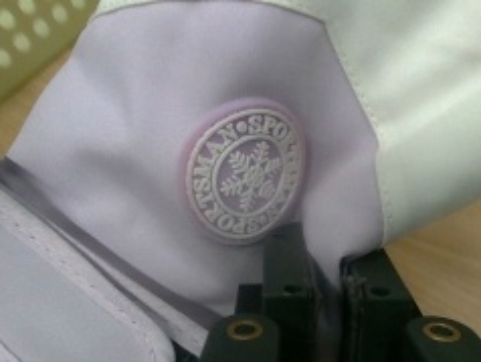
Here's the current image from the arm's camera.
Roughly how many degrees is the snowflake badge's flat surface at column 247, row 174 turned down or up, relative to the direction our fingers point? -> Down by 12°
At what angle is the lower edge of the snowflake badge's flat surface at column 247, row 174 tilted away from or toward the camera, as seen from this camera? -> Away by 21°
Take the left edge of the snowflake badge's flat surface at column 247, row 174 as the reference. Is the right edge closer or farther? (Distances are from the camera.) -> Farther
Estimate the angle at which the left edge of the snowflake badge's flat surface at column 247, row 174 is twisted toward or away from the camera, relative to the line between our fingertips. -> Toward by 14°
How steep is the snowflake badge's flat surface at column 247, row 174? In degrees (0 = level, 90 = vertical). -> 59°
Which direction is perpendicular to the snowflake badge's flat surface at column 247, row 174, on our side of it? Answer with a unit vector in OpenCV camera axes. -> (0.18, 0.36, -0.91)
